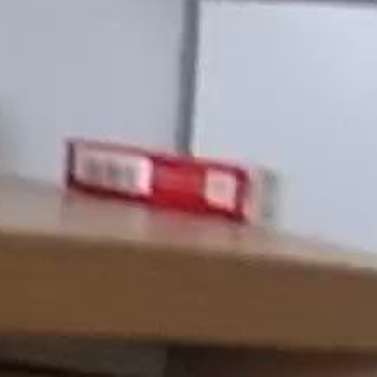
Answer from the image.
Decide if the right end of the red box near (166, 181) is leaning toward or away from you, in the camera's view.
toward
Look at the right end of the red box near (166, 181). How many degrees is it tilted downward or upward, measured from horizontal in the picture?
down by 11°
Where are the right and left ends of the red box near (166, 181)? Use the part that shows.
(266, 200) and (66, 163)
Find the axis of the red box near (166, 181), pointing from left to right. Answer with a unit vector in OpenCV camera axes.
x=0.92, y=0.15, z=-0.37
